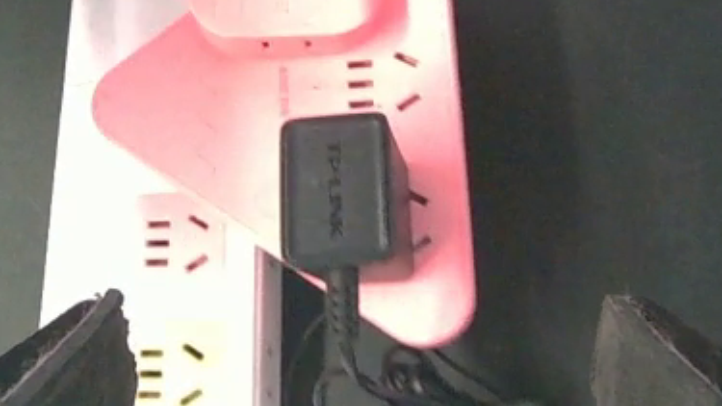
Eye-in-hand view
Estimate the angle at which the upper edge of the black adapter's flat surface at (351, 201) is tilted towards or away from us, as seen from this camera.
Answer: 10 deg away from us
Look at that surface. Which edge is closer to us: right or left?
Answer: the right edge
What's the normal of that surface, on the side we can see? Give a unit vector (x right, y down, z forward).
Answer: [-0.15, -0.18, -0.97]
